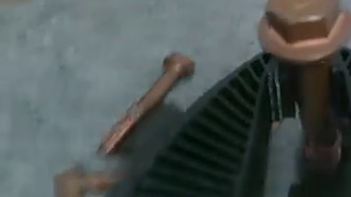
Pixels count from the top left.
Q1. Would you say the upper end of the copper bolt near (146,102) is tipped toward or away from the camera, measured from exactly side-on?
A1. away

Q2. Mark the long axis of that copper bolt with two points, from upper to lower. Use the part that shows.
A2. (187,56) and (101,154)

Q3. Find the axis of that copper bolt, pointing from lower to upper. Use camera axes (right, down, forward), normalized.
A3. [0.55, -0.69, 0.47]

